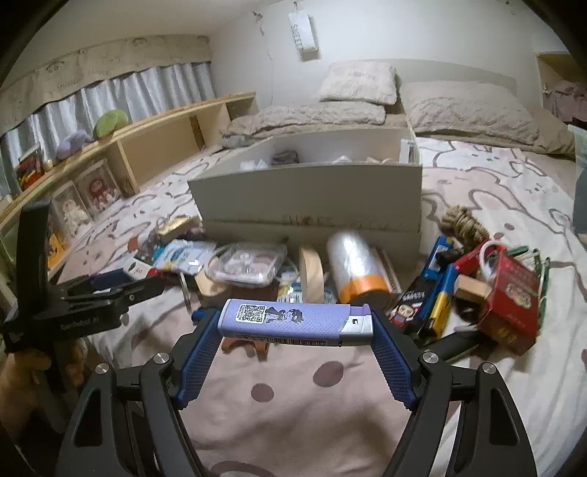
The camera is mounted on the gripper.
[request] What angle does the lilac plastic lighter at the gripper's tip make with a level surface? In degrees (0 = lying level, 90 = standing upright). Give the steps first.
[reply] Ends: left (219, 315); right (372, 327)
Axis, right to left (right, down, forward): (-1.00, -0.05, 0.09)
Up: (-0.24, -0.79, -0.57)
Result: 13 deg
